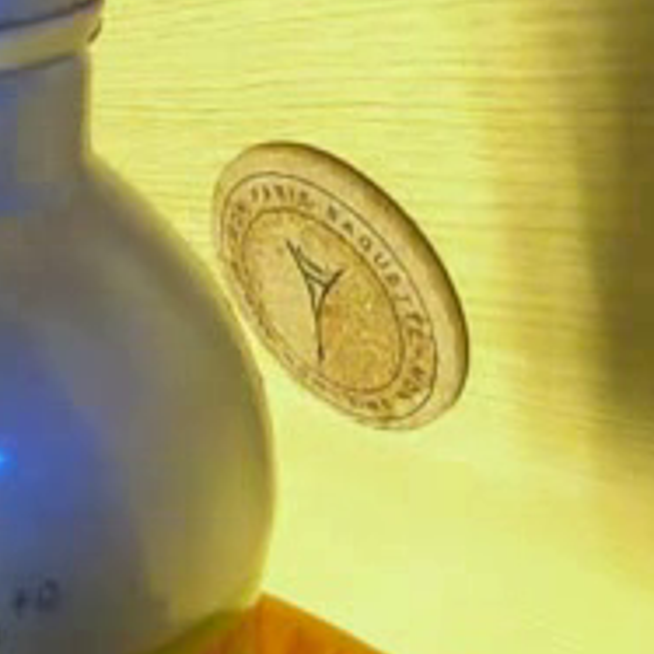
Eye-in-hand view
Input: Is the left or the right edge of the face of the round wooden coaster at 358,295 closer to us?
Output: Right
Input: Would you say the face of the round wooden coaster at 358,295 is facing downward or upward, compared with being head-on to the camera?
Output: Down
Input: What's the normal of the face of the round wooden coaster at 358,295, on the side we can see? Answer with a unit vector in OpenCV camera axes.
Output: x=-0.64, y=0.48, z=-0.60
